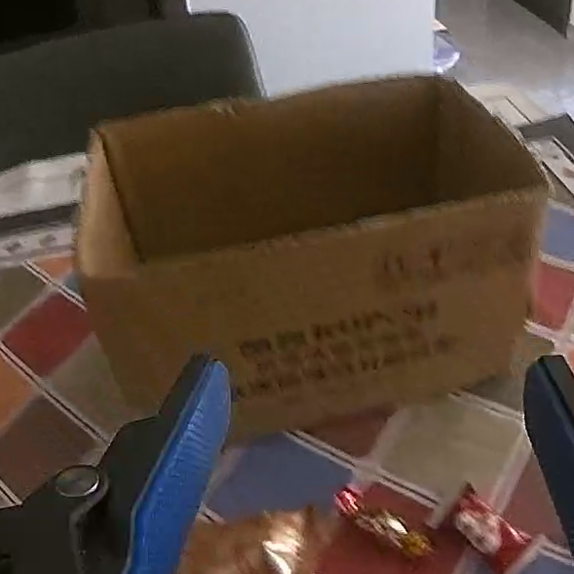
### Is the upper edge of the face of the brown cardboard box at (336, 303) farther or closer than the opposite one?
Closer

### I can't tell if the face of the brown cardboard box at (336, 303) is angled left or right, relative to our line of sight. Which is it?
Right

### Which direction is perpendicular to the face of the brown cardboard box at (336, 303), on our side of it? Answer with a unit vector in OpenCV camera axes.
(0.17, 0.68, -0.72)

